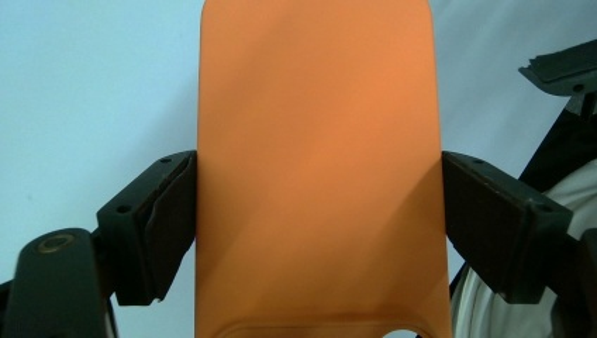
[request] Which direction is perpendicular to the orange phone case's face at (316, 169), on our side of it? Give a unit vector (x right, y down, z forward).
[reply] [0.04, -0.08, -1.00]
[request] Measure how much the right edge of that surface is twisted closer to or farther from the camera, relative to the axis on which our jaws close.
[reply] 2° farther
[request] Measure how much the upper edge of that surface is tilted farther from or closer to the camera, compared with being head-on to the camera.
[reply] 5° farther
